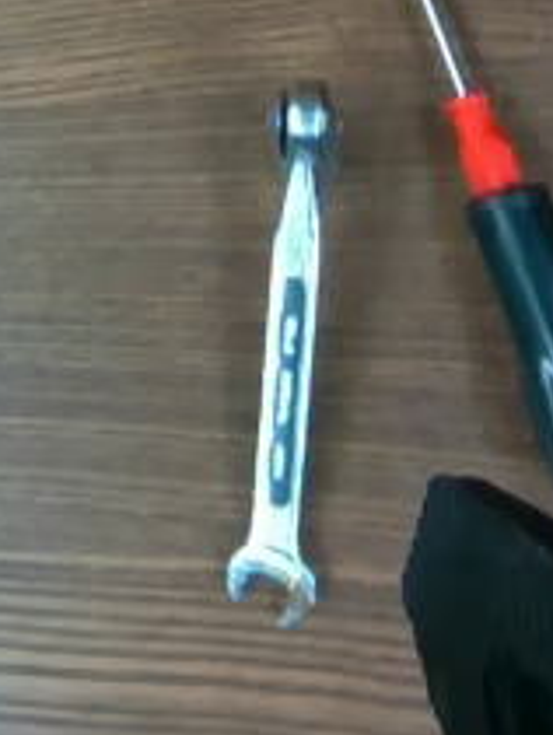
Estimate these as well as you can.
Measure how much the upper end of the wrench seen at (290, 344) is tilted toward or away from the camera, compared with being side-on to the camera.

21 deg toward the camera.

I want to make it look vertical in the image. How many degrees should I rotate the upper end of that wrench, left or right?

Turn it 5 deg left.

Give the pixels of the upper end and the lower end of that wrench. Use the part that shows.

(312, 85) and (265, 621)

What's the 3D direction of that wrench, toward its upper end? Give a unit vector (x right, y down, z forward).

x=0.11, y=-0.92, z=-0.37

